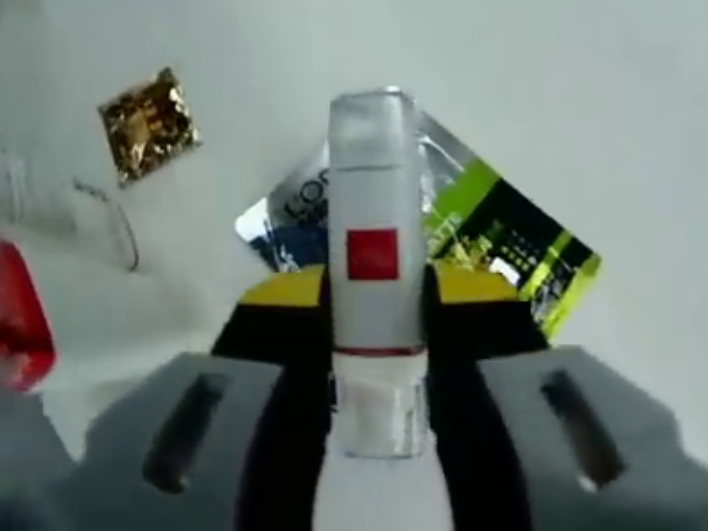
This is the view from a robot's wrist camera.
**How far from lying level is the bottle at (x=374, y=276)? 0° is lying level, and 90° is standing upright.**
6 deg.

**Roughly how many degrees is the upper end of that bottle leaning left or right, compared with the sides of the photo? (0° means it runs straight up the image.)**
1 deg left.

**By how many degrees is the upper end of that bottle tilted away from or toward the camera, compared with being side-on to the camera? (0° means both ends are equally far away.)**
5 deg toward.

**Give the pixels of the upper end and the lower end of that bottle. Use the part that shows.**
(x=373, y=90) and (x=377, y=457)

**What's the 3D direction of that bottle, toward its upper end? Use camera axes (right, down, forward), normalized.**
x=0.00, y=-1.00, z=-0.03

